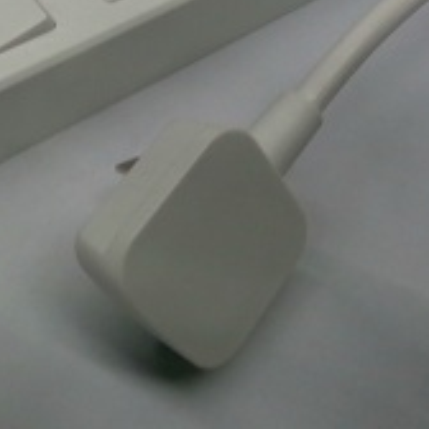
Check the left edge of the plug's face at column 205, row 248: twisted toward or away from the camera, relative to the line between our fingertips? Toward the camera.
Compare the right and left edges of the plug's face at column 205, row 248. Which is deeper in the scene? The right edge.
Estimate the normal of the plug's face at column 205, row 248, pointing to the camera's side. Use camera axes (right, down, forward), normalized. x=0.61, y=0.29, z=-0.73
